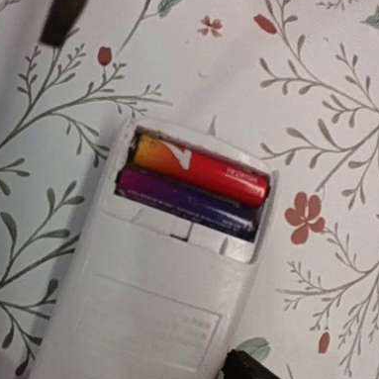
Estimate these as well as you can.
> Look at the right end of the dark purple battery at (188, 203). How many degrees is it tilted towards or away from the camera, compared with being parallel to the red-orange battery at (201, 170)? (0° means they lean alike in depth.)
2 degrees away
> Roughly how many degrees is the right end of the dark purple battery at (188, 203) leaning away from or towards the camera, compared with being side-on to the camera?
12 degrees away
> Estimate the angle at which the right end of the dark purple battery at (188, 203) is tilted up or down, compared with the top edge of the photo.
20 degrees down
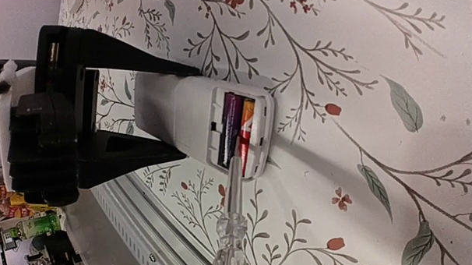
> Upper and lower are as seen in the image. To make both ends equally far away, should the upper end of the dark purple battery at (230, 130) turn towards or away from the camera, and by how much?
Turn it 13 degrees away from the camera
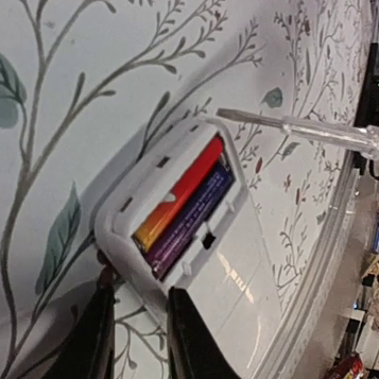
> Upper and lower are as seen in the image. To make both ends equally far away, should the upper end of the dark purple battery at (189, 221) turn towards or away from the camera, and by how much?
Turn it 26 degrees towards the camera
